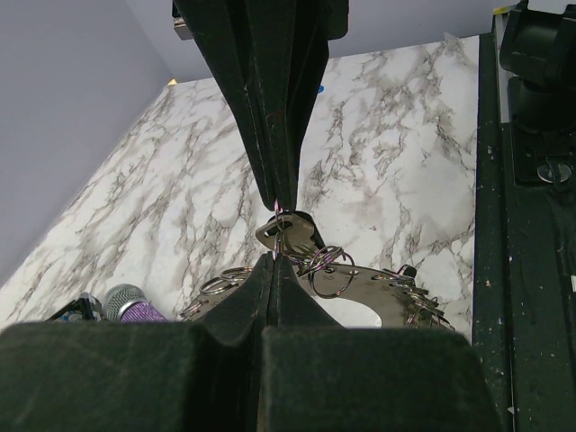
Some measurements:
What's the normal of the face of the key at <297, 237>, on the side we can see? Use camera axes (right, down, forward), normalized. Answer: x=0.05, y=0.53, z=-0.85
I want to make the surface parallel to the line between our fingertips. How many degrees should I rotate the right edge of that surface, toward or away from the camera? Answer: turn it 4° toward the camera
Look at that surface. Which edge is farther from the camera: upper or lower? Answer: the lower edge
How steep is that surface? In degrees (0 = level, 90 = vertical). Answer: 75°
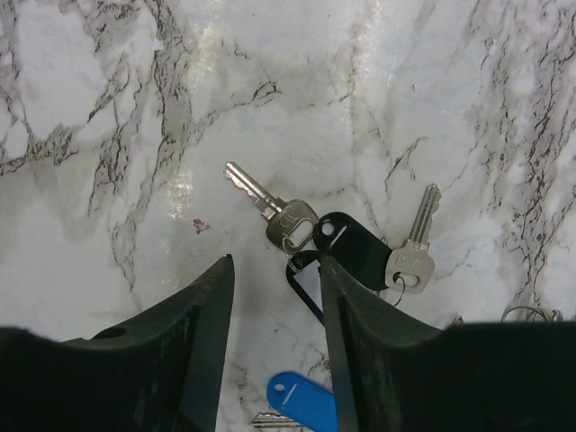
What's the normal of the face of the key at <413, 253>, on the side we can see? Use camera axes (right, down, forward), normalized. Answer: x=0.12, y=0.13, z=-0.98
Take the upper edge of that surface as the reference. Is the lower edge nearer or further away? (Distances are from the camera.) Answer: further away
